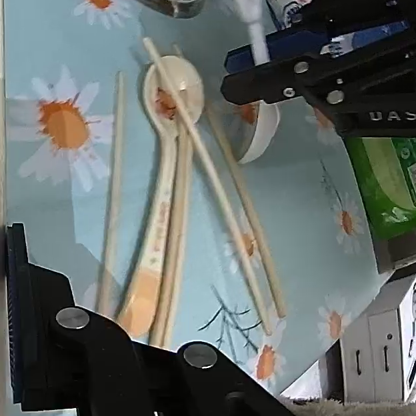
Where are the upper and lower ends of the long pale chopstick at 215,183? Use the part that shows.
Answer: 144,37 and 267,335
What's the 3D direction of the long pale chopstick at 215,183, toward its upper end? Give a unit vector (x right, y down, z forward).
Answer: [-0.39, -0.90, -0.20]
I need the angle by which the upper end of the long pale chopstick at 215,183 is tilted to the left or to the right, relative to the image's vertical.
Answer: 23° left
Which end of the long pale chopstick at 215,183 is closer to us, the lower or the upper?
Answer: Upper
